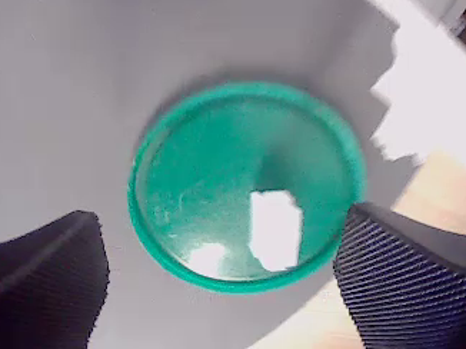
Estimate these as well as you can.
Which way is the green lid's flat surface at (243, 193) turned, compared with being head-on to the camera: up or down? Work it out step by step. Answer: Normal (right, down, forward): x=0.08, y=0.24, z=-0.97
Result: down
